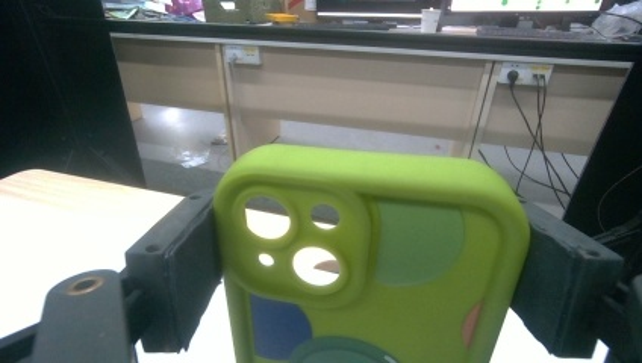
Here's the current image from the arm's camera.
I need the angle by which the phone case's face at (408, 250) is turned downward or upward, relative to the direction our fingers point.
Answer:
0 deg
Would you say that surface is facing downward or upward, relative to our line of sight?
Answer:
Downward
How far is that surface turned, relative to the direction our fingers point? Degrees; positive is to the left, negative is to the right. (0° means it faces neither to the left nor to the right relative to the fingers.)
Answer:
9
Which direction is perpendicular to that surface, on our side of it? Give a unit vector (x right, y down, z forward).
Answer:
x=-0.15, y=0.30, z=-0.94
